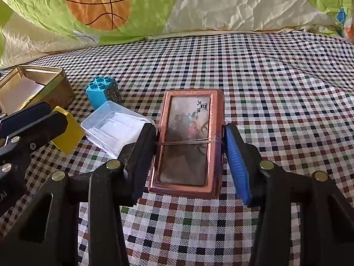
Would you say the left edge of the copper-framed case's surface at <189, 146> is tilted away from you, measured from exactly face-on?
yes
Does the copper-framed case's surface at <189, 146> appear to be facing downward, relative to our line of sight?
no
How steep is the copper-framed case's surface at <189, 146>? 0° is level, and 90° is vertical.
19°
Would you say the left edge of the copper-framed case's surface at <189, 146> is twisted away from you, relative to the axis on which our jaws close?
yes
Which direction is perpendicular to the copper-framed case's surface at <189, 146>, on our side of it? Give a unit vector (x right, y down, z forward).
(-0.24, -0.35, -0.90)
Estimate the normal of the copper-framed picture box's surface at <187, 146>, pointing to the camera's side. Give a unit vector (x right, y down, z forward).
(-0.24, -0.35, -0.90)
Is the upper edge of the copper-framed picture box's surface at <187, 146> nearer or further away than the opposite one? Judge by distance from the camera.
further away
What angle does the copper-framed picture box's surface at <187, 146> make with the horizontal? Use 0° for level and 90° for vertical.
19°
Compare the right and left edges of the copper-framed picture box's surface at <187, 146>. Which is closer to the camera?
the right edge
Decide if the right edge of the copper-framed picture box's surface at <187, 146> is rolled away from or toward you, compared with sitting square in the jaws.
toward me
